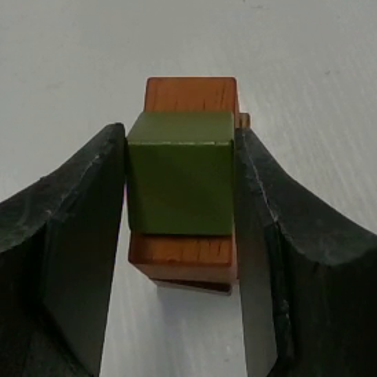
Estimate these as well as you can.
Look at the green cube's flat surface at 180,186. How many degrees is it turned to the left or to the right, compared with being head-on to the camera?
left by 8°
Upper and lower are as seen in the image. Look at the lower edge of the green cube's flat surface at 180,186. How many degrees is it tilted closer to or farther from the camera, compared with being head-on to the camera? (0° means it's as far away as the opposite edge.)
farther by 32°
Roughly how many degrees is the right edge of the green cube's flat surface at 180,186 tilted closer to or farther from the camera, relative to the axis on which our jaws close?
closer by 5°
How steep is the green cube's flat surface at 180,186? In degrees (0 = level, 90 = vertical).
48°
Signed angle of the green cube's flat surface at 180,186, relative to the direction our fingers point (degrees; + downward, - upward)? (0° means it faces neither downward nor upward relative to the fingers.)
-30
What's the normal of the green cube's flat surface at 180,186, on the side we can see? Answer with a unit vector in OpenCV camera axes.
[-0.11, 0.52, -0.85]
